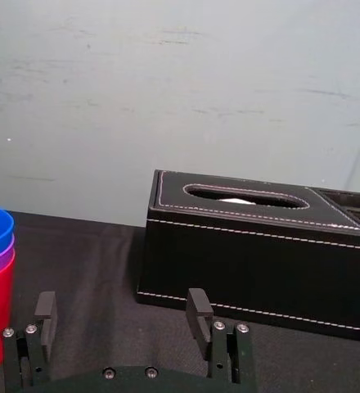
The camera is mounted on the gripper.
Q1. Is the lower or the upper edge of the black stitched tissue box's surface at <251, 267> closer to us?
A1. Upper.

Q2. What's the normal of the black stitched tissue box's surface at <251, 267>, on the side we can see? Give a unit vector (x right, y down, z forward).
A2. [0.05, 0.36, -0.93]

